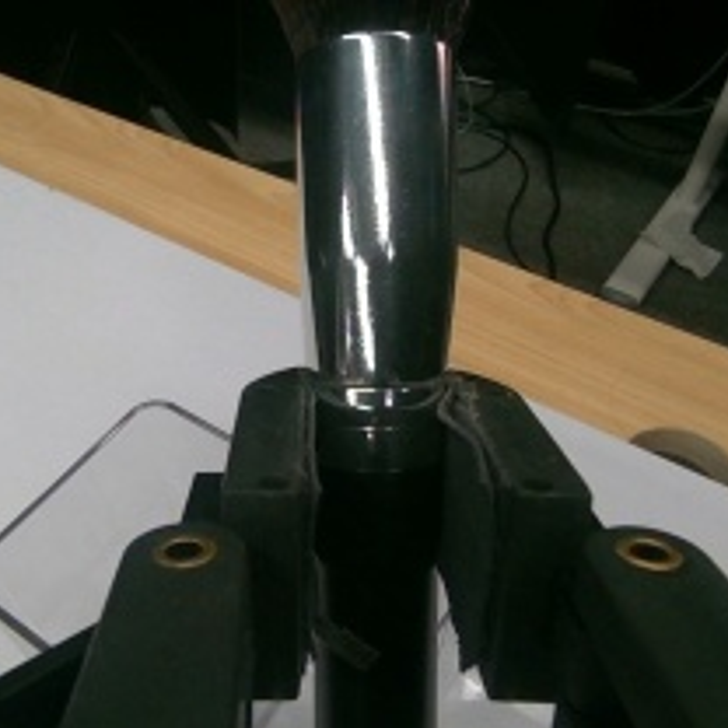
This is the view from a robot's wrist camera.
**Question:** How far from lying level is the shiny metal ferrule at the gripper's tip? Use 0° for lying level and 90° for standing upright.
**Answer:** 49°

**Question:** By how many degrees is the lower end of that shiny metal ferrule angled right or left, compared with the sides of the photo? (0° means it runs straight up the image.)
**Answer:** 2° right

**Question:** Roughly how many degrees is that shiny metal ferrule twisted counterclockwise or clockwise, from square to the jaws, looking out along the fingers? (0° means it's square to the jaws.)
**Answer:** 3° counterclockwise

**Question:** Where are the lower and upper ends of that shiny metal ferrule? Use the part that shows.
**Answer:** 384,404 and 370,32

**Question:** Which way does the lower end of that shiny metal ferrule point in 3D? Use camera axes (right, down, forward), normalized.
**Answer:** [0.04, 0.99, 0.10]

